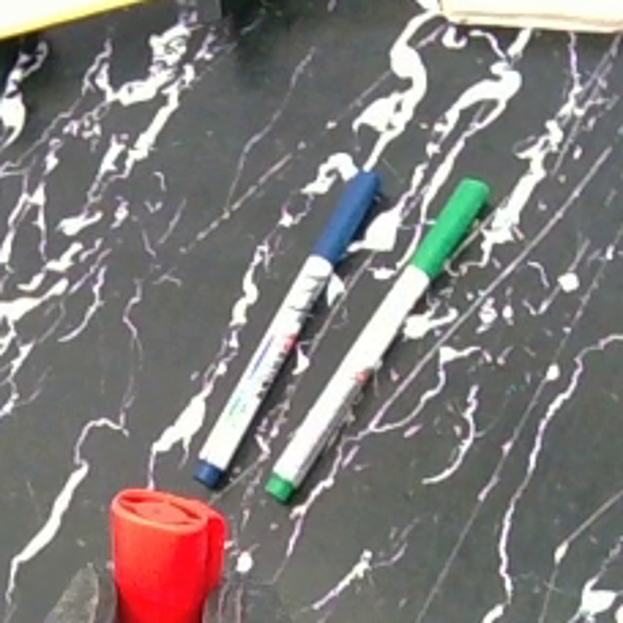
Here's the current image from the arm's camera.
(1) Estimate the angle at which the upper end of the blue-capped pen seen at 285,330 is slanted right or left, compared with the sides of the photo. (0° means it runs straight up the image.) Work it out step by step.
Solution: Ends: upper 373,172; lower 200,482
Result: 29° right
